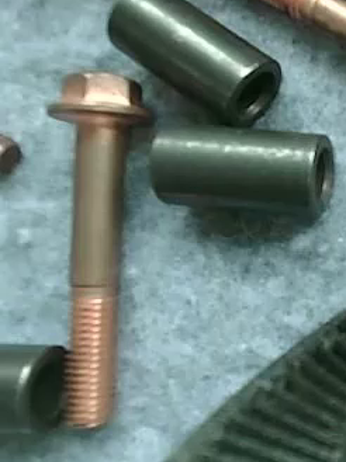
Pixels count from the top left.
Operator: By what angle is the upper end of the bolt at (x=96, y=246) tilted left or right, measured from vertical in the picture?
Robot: right by 2°
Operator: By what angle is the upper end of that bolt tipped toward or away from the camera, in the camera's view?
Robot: toward by 2°
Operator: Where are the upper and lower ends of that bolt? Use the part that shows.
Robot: (x=103, y=73) and (x=91, y=427)
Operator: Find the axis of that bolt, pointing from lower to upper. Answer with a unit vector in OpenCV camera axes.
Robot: (0.01, -1.00, -0.02)
